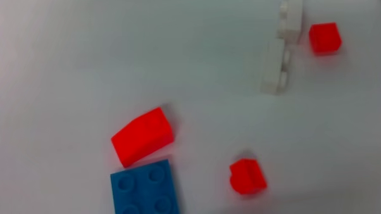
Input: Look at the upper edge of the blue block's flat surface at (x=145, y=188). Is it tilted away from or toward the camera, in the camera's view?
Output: away
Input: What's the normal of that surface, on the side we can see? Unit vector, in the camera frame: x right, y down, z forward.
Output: (-0.01, -0.43, -0.90)
